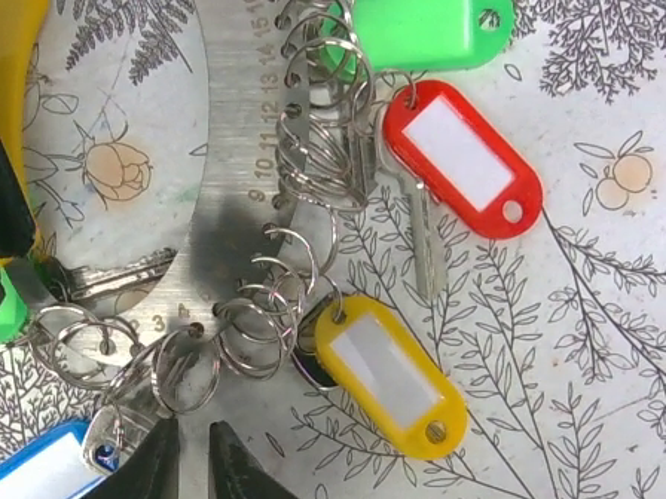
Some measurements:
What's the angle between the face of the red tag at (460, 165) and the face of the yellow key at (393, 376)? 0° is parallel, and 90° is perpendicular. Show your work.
Normal (right, down, forward): (0.25, -0.21, -0.95)
Other normal: (0.23, -0.29, -0.93)
Result: 4 degrees.
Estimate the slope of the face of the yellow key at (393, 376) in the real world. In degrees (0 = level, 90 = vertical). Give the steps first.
Normal (right, down, forward): (0.23, -0.29, -0.93)
Up: (0.16, -0.20, -0.97)
Result: 7 degrees.
